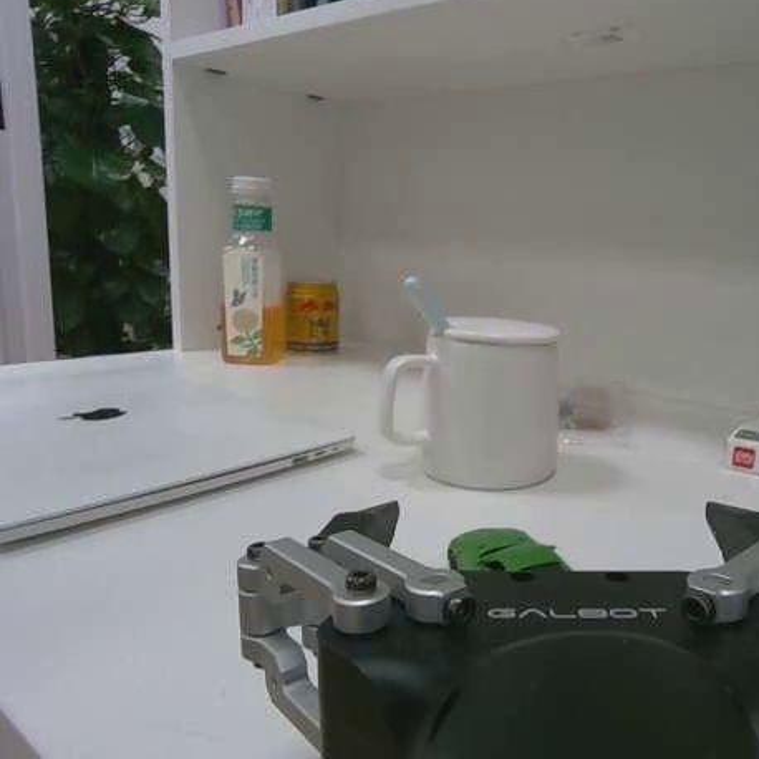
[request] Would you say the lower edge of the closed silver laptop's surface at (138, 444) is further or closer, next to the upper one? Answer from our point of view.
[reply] Closer
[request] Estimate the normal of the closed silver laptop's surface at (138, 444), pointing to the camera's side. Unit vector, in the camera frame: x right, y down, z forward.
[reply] [-0.01, -0.98, -0.21]
